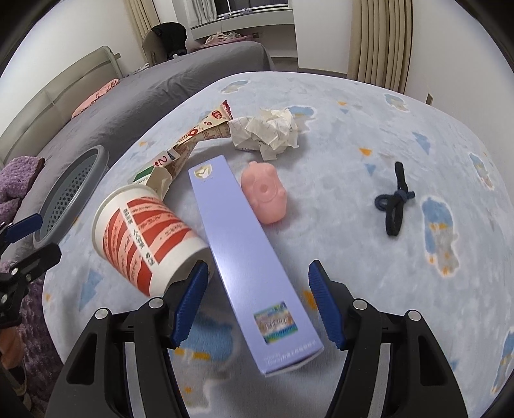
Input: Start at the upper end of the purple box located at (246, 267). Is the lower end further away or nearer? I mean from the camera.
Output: nearer
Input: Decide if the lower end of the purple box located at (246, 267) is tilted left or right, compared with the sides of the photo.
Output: right
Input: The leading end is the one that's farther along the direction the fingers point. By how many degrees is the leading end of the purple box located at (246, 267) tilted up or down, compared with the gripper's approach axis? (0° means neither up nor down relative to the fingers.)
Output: 39 degrees up
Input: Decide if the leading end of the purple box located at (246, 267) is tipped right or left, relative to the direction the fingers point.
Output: left
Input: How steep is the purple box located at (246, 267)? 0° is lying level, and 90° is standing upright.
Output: 0 degrees
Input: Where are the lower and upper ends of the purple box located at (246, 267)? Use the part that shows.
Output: (292, 370) and (206, 160)
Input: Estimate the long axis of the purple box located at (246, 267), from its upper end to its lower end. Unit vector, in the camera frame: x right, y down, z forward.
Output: (0.37, 0.72, -0.59)
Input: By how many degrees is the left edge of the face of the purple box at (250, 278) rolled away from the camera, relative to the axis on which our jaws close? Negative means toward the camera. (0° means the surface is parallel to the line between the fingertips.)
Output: 8
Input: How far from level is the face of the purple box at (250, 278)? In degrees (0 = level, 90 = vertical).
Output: 1 degree
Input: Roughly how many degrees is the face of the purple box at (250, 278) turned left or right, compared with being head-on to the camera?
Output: 10 degrees left
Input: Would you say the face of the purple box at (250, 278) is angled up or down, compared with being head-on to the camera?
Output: up
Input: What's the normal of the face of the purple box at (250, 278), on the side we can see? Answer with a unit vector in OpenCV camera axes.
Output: (-0.14, -0.58, -0.80)
